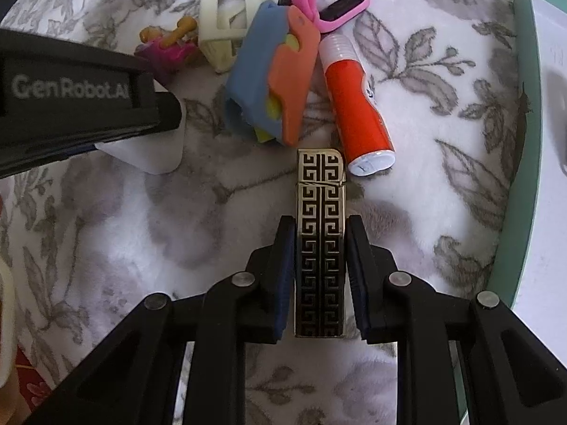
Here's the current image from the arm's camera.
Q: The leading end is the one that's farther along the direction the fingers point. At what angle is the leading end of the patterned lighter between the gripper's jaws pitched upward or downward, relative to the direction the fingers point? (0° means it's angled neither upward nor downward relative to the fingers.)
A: 63 degrees upward
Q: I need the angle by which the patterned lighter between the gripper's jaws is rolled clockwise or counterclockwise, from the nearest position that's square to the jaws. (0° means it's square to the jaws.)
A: 1 degree clockwise
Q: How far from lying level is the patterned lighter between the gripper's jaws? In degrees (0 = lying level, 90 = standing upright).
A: 9 degrees
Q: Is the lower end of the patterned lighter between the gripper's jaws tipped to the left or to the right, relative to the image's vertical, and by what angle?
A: 1 degree to the left
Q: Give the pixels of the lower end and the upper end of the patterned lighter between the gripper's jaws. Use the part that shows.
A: (319, 338) and (321, 148)
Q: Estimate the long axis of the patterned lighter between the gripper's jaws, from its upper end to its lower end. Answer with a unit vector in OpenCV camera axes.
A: [-0.02, 1.00, 0.02]
